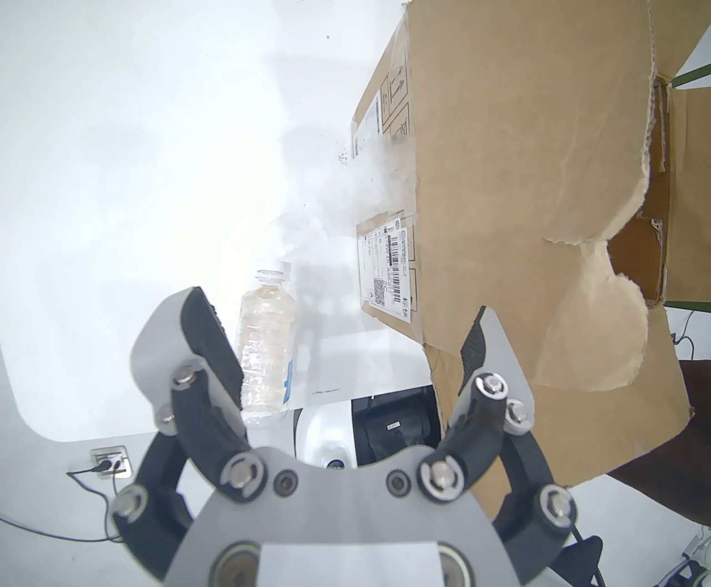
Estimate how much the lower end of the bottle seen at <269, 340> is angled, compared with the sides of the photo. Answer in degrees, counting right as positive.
0
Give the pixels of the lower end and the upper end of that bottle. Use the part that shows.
<270, 426> and <269, 261>
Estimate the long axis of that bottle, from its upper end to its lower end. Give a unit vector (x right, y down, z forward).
[0.01, 1.00, -0.03]
